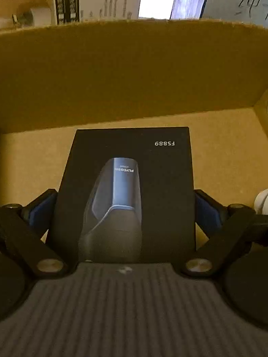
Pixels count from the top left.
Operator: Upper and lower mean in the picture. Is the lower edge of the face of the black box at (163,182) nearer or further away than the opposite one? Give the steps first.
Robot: Normal (right, down, forward): x=-0.07, y=-0.52, z=-0.85
Result: nearer
